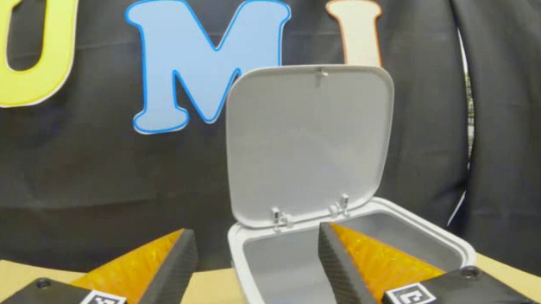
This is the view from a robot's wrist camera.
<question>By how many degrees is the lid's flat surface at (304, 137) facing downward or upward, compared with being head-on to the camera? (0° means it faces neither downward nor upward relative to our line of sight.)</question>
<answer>16 deg downward.</answer>
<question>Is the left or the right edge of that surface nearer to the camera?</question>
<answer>The left edge.</answer>
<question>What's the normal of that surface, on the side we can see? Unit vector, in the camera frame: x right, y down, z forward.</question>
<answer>[0.24, 0.31, -0.92]</answer>
